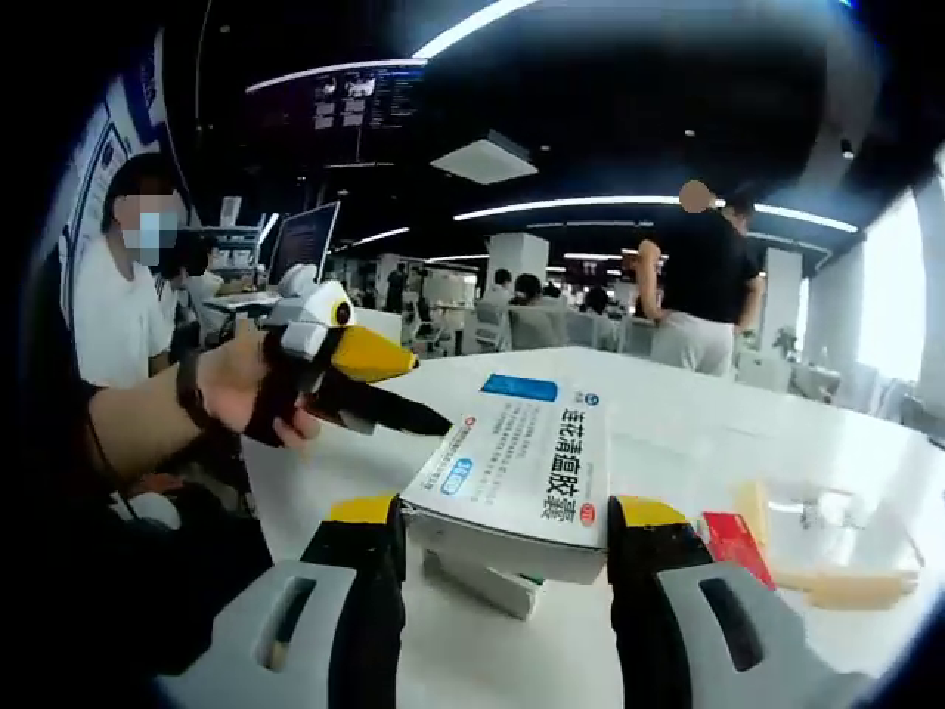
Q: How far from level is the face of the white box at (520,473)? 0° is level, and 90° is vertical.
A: 12°
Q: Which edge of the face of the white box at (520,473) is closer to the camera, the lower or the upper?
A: the lower edge
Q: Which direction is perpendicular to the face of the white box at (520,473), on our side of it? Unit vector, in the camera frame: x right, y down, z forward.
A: x=0.02, y=-0.93, z=-0.38
